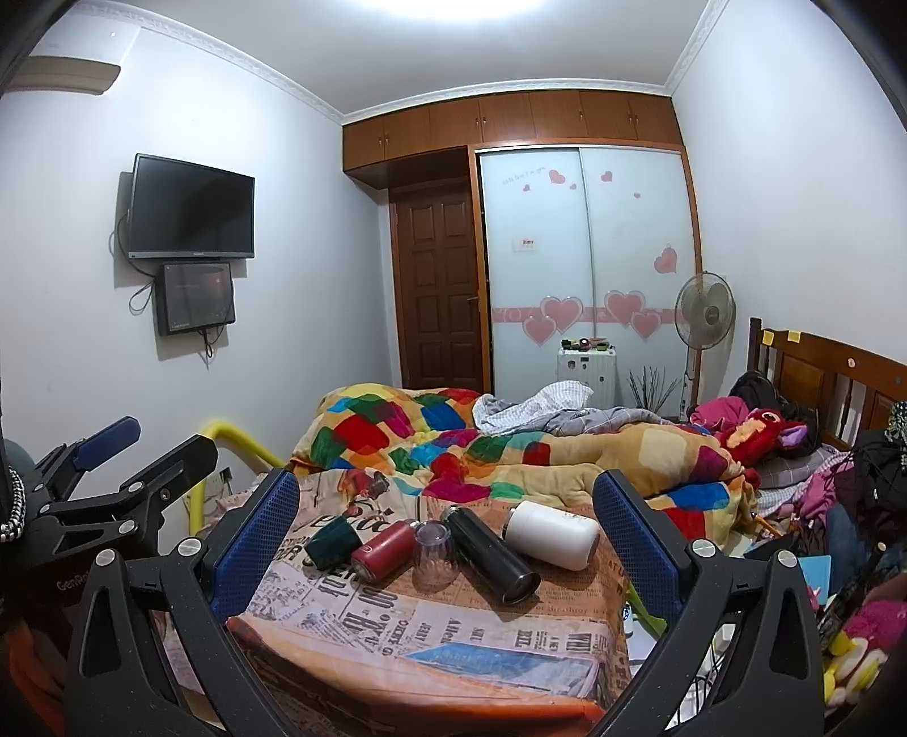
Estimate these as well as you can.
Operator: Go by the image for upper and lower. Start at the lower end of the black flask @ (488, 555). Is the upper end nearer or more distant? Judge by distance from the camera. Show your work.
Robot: Ends: upper (447, 509); lower (529, 599)
Axis, lower to upper (right, down, forward): [-0.46, -0.22, 0.86]
Result: More distant
